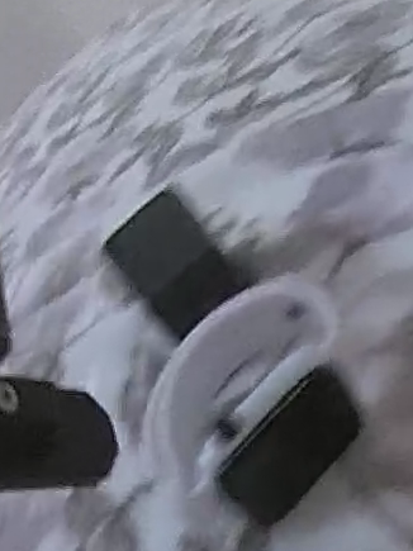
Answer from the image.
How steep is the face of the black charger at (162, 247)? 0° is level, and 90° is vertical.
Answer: 5°
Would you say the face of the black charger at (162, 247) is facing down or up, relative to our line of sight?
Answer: up
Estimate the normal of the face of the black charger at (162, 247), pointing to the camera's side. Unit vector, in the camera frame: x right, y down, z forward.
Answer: [-0.53, -0.64, -0.55]
